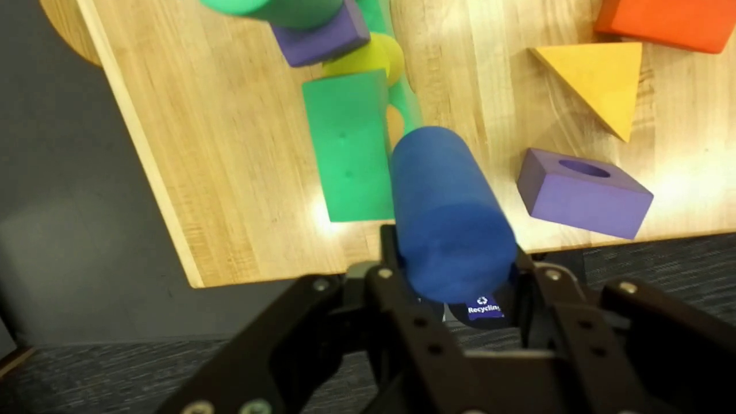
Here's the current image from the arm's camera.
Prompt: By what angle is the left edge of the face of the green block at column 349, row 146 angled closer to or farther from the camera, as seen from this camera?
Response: farther by 13°

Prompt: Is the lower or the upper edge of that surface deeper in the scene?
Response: lower

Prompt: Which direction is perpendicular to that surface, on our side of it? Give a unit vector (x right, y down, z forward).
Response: [-0.18, 0.37, -0.91]

